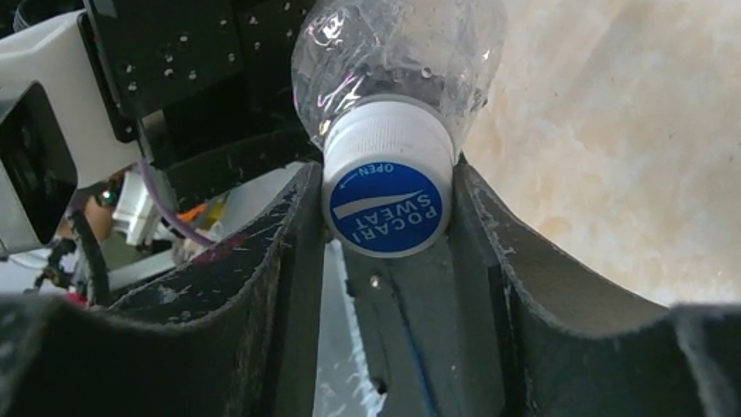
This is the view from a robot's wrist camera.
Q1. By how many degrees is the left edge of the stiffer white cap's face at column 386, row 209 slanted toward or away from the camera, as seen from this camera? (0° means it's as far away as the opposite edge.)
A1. 4 deg away from the camera

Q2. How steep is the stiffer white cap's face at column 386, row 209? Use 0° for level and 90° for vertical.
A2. 70 deg

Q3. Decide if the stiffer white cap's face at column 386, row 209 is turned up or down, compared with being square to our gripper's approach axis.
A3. Up

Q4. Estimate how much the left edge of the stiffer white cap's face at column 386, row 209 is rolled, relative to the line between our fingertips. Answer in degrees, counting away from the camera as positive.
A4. 2

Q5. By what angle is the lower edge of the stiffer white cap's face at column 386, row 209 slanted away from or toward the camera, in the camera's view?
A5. 31 deg away from the camera

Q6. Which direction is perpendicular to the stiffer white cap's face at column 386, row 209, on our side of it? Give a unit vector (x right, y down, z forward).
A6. [-0.08, 0.51, -0.86]

